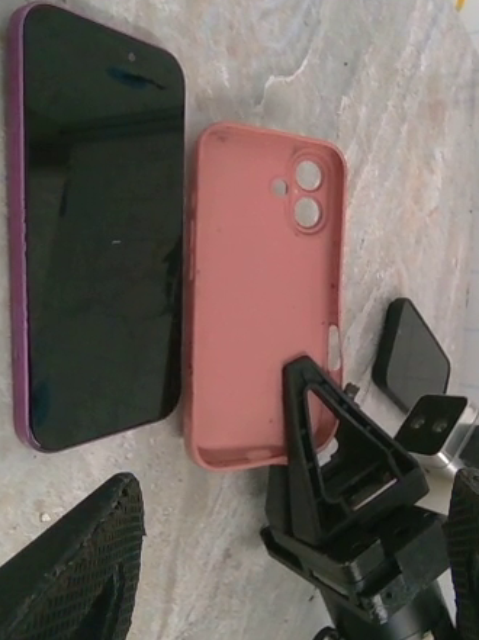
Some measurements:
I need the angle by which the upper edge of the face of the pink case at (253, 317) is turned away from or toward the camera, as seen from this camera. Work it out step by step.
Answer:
Normal (right, down, forward): x=0.43, y=0.07, z=-0.90
Result: 4° toward
